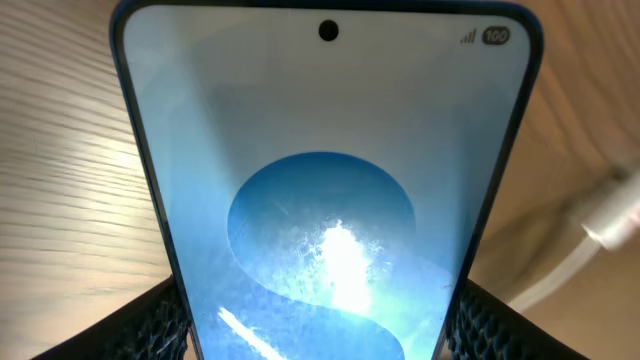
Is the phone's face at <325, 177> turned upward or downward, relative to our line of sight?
down

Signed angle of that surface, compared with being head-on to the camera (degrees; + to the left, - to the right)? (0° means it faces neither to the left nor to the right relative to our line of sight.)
0

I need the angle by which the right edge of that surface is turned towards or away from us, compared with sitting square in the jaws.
0°

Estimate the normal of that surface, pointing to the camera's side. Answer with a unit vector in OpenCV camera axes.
x=-0.02, y=0.43, z=-0.90

